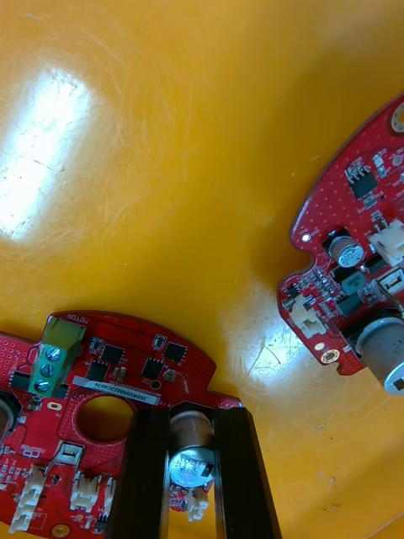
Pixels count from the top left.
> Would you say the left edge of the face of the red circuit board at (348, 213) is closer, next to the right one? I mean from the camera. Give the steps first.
Normal (right, down, forward): x=0.16, y=0.52, z=-0.84
Result: yes
